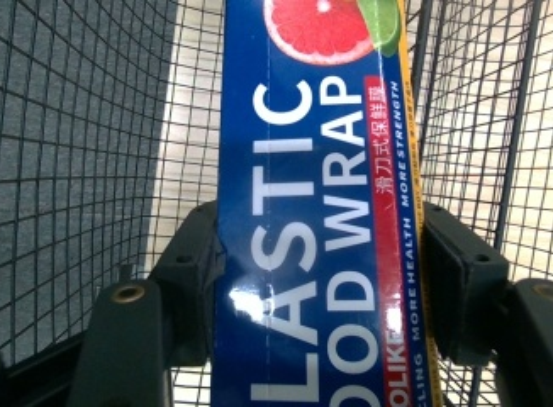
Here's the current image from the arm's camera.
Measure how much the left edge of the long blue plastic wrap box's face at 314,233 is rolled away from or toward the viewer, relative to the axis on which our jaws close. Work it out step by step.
Normal (right, down, forward): [-0.09, -0.20, -0.97]
Line between the fingertips: [1.00, 0.01, -0.01]
Result: Away by 5°.
